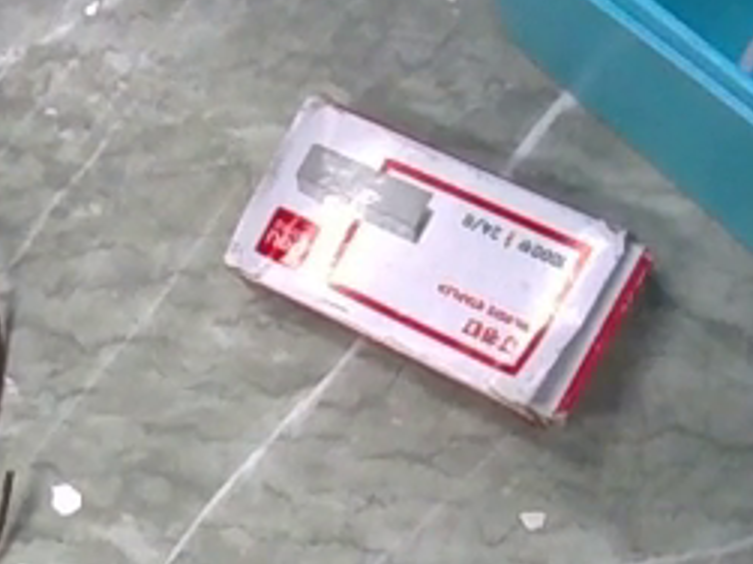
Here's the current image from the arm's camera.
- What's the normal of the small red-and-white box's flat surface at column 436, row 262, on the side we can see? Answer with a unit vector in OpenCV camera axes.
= [-0.22, -0.25, -0.94]
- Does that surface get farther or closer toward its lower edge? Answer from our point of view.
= closer
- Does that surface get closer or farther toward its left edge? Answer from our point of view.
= farther
